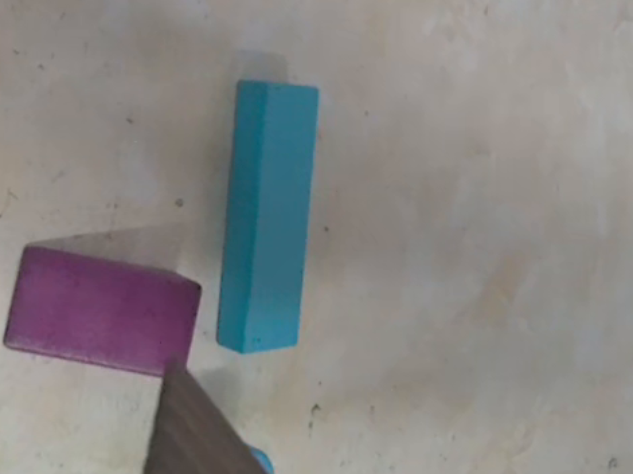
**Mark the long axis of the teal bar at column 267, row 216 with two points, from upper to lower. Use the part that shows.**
column 280, row 82 and column 254, row 354

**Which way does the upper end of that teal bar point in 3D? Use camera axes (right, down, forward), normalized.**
(0.11, -0.99, -0.11)

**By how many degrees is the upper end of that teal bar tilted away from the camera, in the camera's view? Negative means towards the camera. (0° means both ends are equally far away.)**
-6

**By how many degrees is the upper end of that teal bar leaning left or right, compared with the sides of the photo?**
right by 5°

